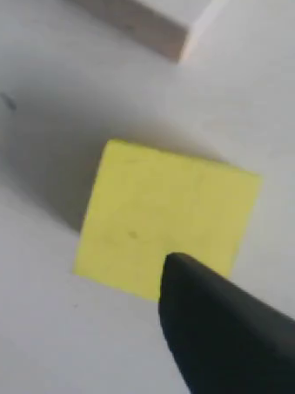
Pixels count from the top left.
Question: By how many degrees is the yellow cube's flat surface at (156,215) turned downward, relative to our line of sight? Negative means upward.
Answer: 10

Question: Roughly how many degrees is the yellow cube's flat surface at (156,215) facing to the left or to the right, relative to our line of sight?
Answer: 1 degree to the left.

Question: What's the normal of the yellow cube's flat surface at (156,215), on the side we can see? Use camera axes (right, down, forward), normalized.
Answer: (-0.04, 0.13, -0.99)

